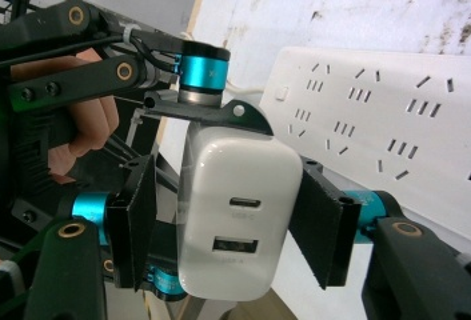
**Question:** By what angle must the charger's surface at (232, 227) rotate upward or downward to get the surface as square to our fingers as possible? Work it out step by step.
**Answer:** Normal (right, down, forward): (0.16, 0.32, -0.93)
Fingers: (-0.15, -0.31, 0.94)
Result: turn it 1° up

